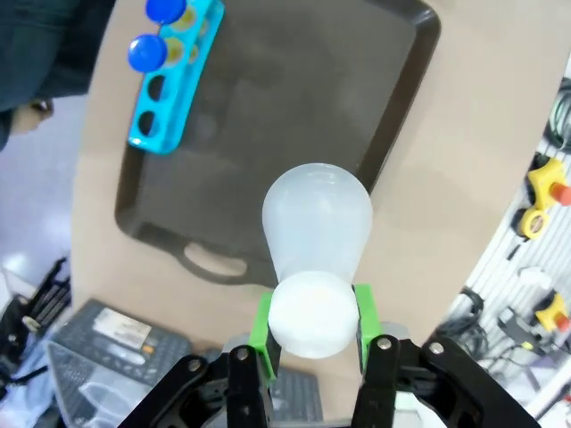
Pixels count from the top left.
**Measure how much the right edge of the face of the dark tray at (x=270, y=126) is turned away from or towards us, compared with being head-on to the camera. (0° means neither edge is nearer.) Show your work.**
Normal (right, down, forward): x=-0.02, y=0.38, z=-0.93
Result: Towards us by 4°.

